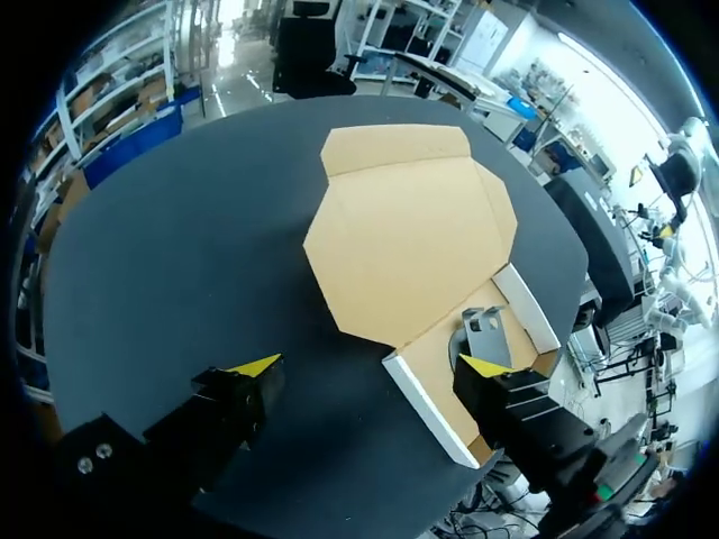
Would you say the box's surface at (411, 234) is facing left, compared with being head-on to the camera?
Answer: no
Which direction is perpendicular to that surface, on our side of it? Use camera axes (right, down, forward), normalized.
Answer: (0.43, -0.04, -0.90)
